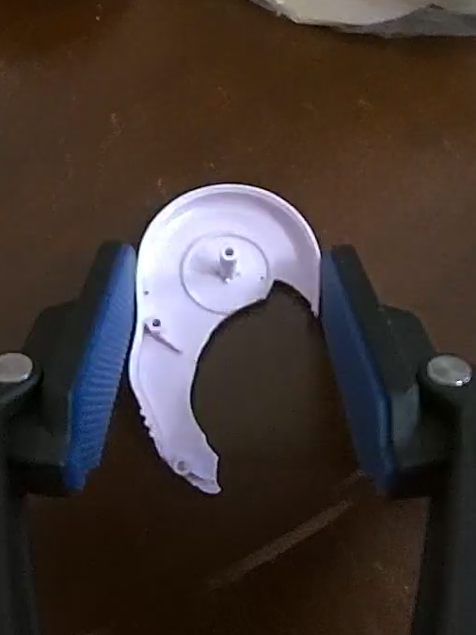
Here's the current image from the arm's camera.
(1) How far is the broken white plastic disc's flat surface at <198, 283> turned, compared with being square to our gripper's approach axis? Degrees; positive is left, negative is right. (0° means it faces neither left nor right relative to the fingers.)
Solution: -7
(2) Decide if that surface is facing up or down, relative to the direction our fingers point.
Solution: up
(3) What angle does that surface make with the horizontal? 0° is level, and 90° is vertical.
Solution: 15 degrees
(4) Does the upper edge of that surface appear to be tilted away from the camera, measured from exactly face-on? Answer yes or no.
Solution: yes
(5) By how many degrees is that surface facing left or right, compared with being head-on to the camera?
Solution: right by 4 degrees
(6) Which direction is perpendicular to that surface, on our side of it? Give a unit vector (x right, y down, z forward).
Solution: x=0.13, y=-0.10, z=-0.99
